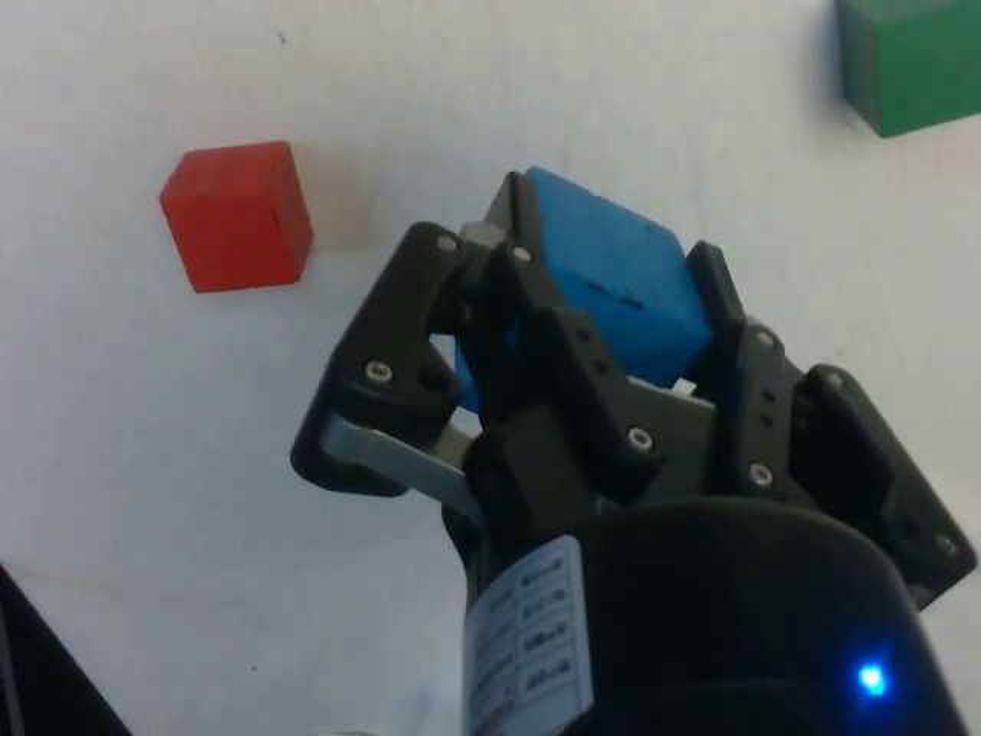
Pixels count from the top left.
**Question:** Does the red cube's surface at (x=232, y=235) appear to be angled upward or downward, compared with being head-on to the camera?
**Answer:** down

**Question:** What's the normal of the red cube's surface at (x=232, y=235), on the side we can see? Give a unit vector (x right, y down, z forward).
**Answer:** (0.03, 0.61, -0.79)

